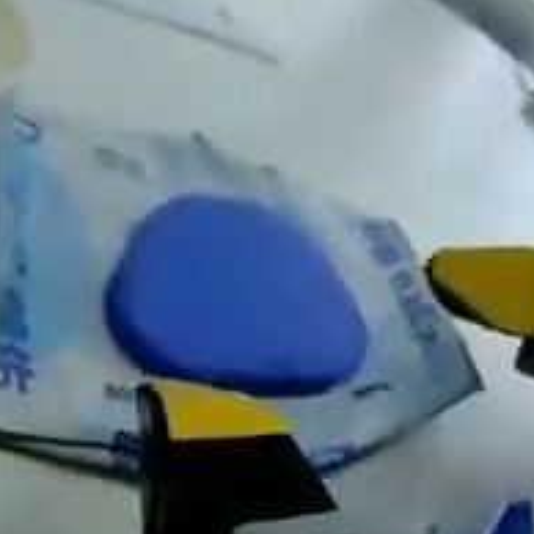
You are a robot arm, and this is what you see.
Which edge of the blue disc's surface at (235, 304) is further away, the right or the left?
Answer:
right
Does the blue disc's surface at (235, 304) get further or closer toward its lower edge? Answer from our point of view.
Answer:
closer
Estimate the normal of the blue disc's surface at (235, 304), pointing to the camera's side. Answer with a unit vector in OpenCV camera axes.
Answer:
(0.62, -0.49, -0.61)
